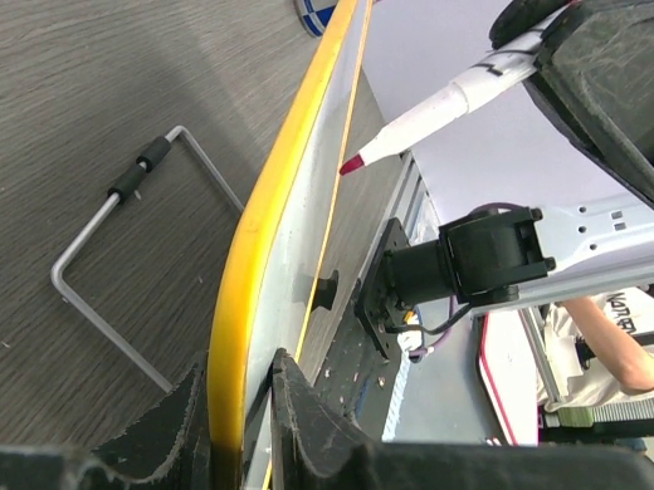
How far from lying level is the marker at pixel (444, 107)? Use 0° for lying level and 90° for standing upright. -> 65 degrees
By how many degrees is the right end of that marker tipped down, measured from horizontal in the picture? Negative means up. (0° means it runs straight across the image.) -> -33
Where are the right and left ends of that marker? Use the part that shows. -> (574, 21) and (341, 174)
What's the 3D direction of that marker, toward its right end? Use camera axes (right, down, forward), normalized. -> x=0.85, y=-0.53, z=-0.06
